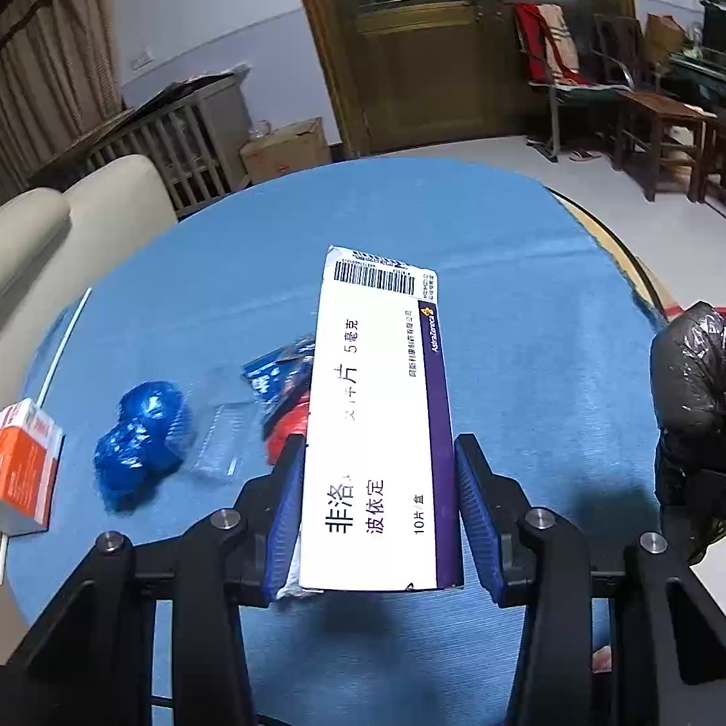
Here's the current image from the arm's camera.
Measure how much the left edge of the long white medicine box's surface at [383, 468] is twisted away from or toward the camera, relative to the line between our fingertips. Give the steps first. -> Normal (right, down, forward): [0.18, -0.54, -0.82]
Line between the fingertips: [1.00, 0.01, -0.02]
Result: Toward by 11°.
